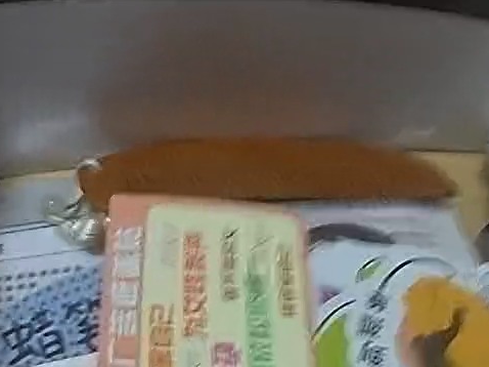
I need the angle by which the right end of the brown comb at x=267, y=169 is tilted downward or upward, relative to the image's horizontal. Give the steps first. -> Ends: right x=455, y=182; left x=80, y=168
Result: Downward by 2°.
